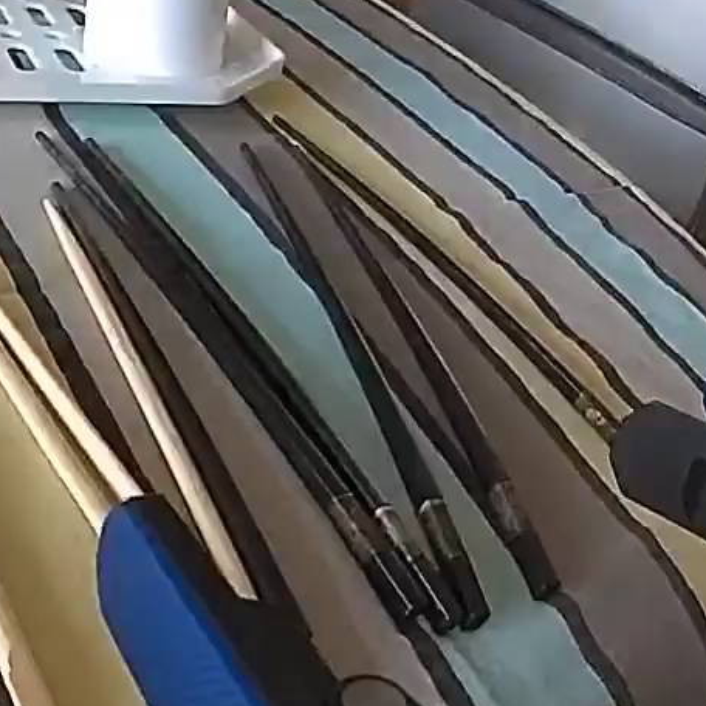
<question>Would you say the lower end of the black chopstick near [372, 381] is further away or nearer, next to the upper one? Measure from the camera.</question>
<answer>nearer</answer>
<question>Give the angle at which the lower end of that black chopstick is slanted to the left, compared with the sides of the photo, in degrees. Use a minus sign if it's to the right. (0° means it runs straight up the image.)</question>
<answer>-26</answer>
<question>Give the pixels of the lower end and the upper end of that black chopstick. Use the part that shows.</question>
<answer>[478, 626] and [242, 146]</answer>
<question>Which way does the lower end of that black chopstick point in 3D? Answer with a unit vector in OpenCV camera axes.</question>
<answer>(0.35, 0.63, -0.69)</answer>
